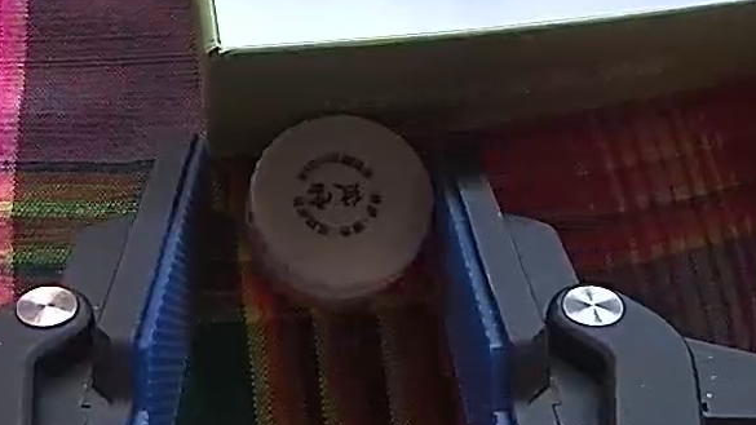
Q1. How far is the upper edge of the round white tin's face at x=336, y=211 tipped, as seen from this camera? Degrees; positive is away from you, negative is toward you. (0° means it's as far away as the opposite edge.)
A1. 11

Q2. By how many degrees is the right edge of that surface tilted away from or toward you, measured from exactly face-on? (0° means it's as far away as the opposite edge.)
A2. 5 degrees away from me

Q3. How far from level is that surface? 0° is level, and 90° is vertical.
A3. 8 degrees

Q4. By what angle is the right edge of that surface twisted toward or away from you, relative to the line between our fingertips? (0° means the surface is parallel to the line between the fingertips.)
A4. 3 degrees away from me

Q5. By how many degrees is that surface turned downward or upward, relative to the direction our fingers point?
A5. 45 degrees upward

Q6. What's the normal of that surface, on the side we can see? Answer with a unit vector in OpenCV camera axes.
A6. x=0.14, y=-0.19, z=-0.97

